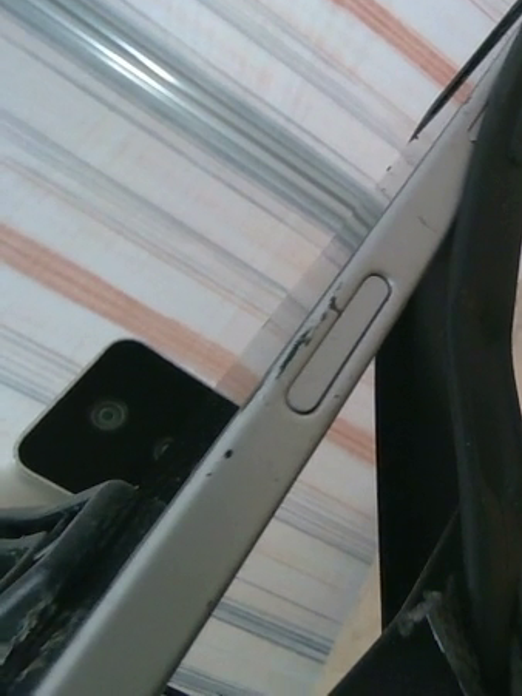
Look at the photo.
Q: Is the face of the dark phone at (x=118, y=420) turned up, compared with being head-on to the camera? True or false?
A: true
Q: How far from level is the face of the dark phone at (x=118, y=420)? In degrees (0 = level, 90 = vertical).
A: 90°
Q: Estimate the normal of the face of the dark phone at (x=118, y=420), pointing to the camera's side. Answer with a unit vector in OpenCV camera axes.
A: x=0.23, y=-0.32, z=-0.92
